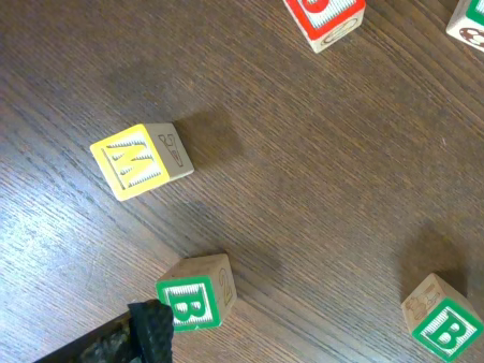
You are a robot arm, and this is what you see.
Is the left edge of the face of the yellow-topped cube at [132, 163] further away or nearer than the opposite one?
further away

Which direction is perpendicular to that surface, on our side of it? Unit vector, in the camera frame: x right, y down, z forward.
x=-0.28, y=0.16, z=-0.95

